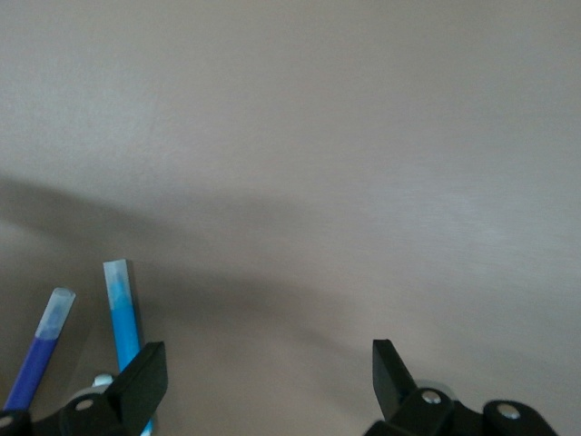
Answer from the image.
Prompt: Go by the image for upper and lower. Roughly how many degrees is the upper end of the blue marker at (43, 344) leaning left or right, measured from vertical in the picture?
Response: Right by 22°.

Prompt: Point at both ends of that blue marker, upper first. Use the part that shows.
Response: (65, 288) and (16, 409)

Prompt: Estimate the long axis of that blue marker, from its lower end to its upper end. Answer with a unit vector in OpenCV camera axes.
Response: (0.34, -0.94, 0.06)

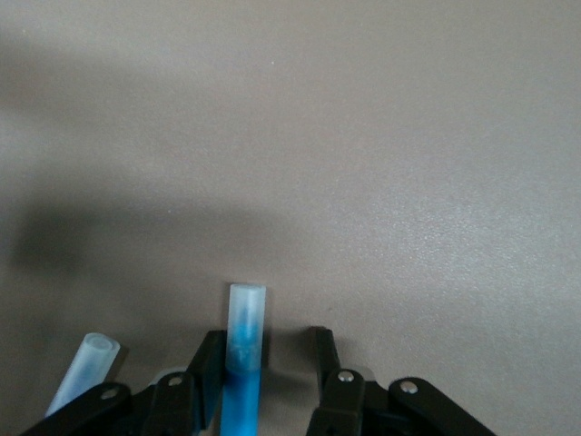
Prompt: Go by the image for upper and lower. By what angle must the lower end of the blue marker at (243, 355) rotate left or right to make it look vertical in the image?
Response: Turn it right by 4°.

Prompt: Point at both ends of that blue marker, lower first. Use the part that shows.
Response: (238, 435) and (248, 285)

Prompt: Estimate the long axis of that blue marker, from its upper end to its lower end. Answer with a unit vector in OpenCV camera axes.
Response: (-0.06, 0.99, -0.10)

